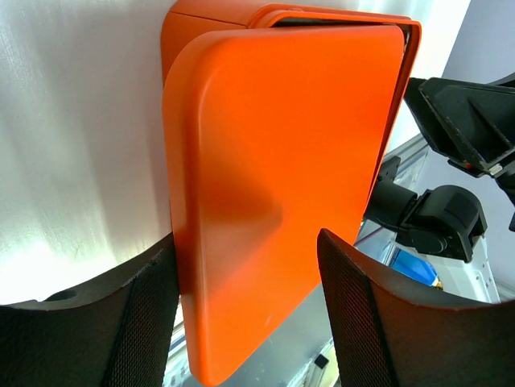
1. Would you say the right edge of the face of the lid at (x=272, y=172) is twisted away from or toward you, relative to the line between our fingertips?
Away.
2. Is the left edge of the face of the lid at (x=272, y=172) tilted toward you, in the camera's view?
Yes.
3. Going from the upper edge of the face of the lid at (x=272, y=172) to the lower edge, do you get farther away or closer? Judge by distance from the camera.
Farther away.
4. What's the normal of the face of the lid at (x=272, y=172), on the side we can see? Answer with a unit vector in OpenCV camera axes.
x=0.76, y=0.38, z=-0.54
